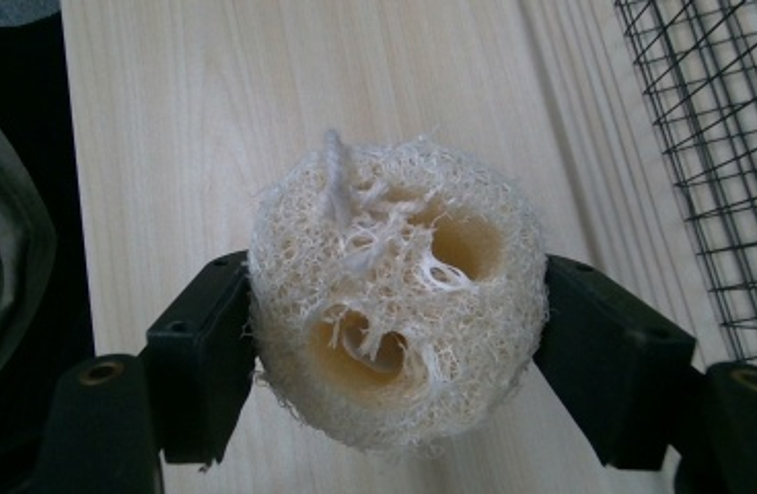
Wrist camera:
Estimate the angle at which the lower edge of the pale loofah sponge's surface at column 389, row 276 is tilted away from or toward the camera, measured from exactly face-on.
4° away

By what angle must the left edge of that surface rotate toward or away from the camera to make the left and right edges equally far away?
turn it 6° away from the camera

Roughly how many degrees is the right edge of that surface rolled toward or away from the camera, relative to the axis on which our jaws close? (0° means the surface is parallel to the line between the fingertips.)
1° away

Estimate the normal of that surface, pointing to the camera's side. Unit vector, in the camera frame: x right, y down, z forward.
[0.08, 0.01, -1.00]

